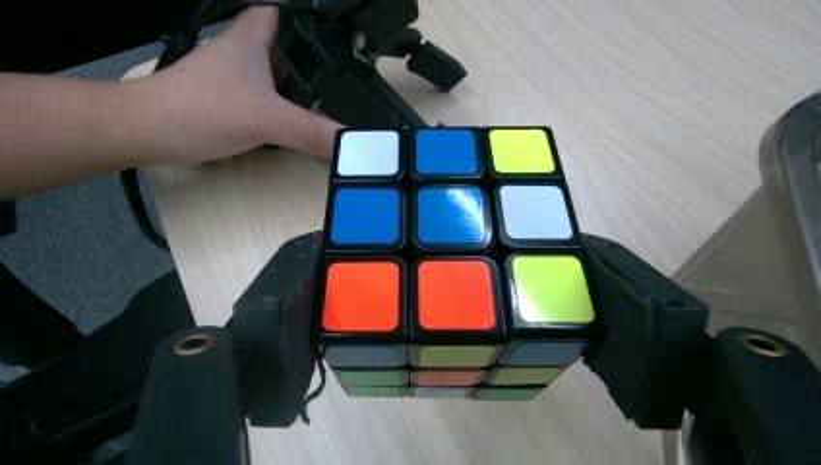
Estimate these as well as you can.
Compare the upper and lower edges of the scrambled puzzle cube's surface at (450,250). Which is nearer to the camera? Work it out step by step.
Normal (right, down, forward): x=0.01, y=-0.51, z=-0.86
Result: The lower edge.
